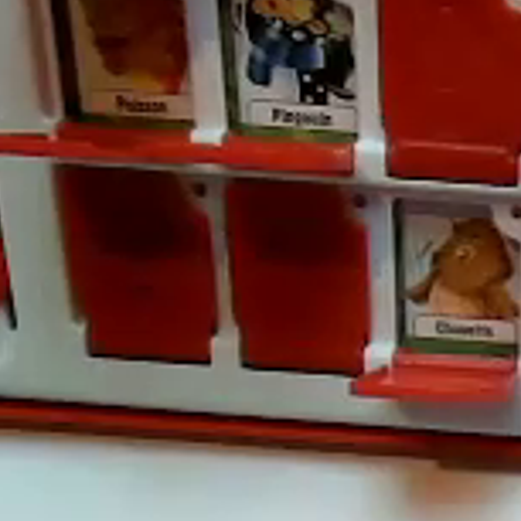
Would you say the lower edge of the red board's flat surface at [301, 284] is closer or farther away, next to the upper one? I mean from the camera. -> farther away
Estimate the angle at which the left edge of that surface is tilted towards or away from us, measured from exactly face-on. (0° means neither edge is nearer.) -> away by 16 degrees
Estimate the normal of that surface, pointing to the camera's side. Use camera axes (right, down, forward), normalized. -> (-0.30, 0.19, -0.94)
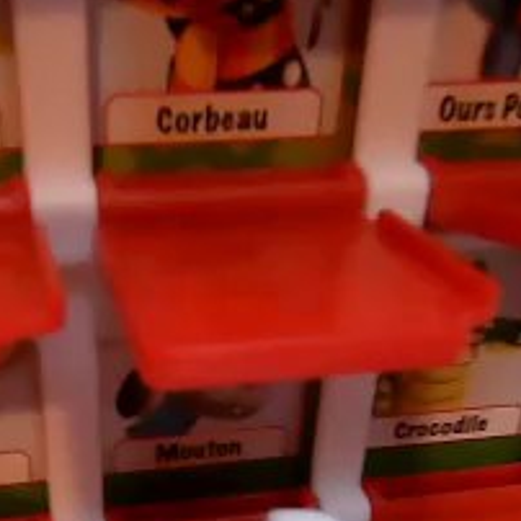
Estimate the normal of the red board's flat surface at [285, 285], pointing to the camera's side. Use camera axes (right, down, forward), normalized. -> (0.03, -0.96, -0.27)
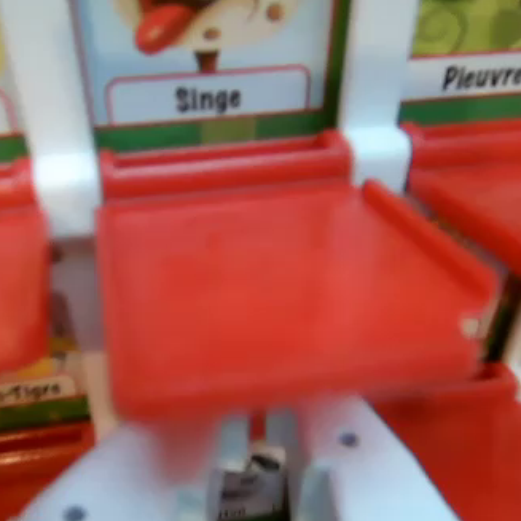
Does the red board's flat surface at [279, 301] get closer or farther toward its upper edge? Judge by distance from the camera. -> farther
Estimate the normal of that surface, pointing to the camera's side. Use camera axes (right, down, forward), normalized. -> (0.00, -0.84, -0.54)
